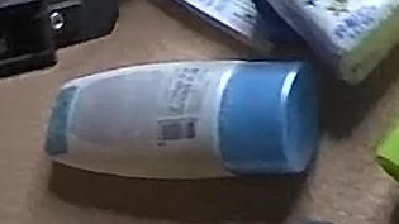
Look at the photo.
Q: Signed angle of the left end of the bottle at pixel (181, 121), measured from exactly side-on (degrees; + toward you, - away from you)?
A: -42
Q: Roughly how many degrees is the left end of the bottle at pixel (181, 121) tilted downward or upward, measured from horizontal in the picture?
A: 1° downward
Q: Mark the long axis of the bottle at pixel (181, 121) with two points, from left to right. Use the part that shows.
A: (43, 123) and (321, 117)
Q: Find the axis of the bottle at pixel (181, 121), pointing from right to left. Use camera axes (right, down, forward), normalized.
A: (-0.78, 0.03, 0.63)
